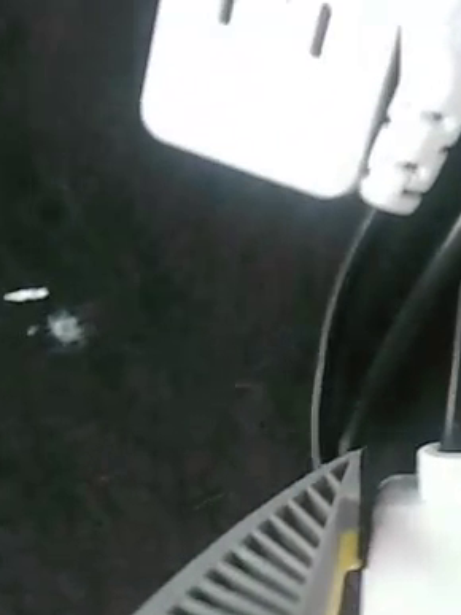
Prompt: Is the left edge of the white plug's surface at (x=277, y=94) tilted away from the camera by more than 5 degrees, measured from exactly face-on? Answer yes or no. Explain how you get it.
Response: Normal (right, down, forward): (-0.34, 0.32, -0.88)
Result: Yes

